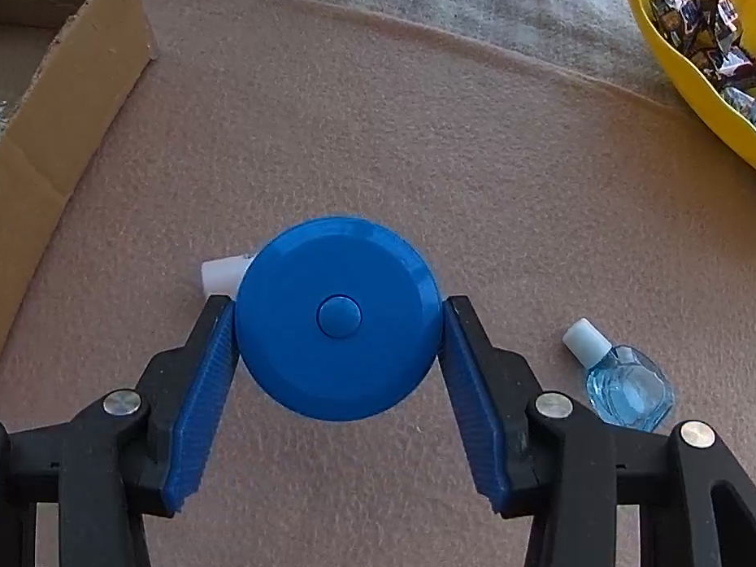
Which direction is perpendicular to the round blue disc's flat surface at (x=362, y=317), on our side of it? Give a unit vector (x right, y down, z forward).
(0.08, -0.12, -0.99)

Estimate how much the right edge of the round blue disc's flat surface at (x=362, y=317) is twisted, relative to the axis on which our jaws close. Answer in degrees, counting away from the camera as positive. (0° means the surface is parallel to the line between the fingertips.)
0

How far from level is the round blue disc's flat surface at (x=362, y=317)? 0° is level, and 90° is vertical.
10°

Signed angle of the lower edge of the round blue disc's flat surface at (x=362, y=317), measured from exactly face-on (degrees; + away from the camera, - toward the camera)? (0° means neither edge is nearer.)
-3

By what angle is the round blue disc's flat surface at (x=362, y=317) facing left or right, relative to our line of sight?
right by 3°

